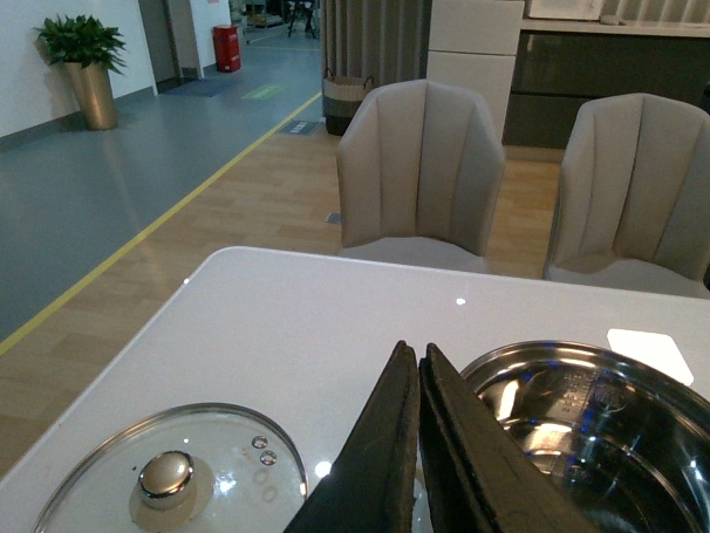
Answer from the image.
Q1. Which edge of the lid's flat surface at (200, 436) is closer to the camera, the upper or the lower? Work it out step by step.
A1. Normal (right, down, forward): [-0.02, -0.86, -0.52]
Result: Lower

